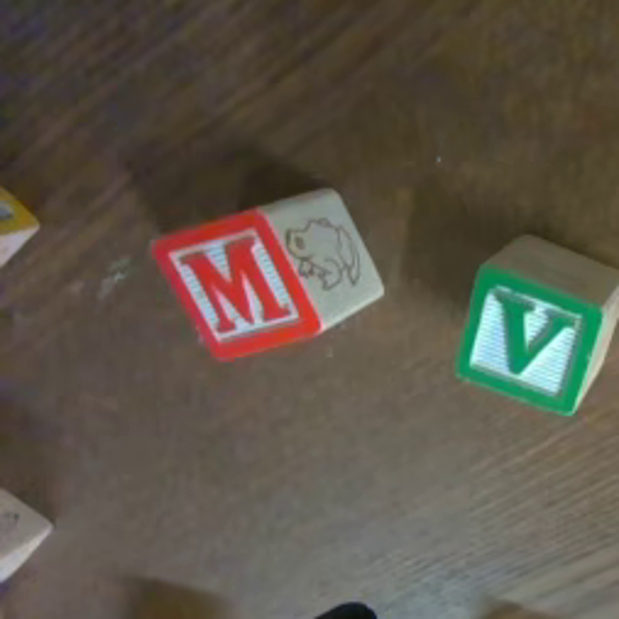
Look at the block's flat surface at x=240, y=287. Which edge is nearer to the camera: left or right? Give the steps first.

Normal (right, down, forward): x=-0.50, y=0.30, z=-0.81
Result: The right edge.

